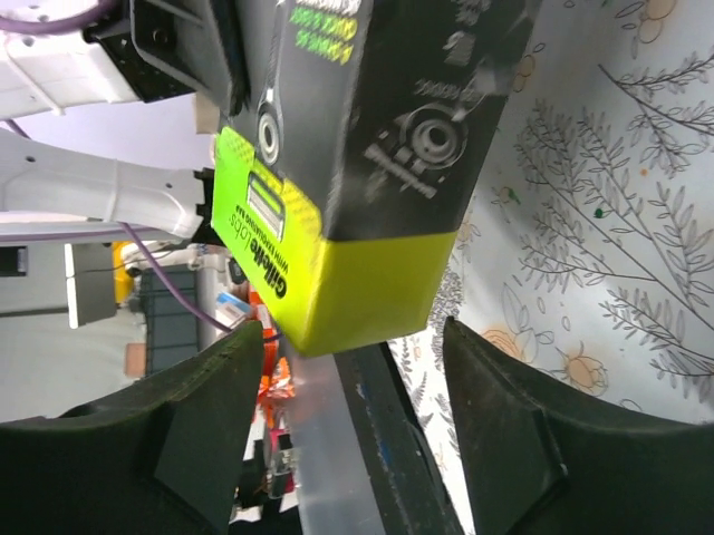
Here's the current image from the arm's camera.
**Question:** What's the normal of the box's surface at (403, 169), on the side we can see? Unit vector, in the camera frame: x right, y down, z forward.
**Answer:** (0.35, 0.52, -0.78)

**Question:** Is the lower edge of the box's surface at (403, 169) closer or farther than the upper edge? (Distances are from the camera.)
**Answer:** farther

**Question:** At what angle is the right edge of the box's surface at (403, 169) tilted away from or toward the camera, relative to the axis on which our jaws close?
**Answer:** away from the camera by 21°

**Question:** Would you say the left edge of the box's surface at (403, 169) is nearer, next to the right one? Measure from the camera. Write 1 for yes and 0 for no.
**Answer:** 1

